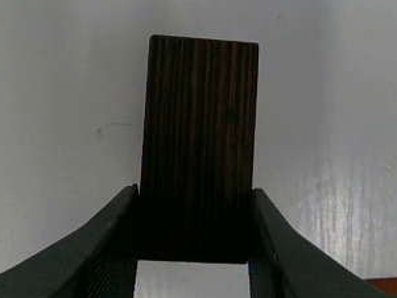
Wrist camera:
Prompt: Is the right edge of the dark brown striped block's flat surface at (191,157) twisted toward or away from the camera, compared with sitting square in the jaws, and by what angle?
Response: 4 degrees away

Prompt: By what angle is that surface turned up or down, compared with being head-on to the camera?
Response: 1 degree up

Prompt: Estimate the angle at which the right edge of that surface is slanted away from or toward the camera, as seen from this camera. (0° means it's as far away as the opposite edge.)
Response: 1 degree away

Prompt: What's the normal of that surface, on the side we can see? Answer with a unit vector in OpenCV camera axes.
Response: x=0.03, y=-0.03, z=-1.00

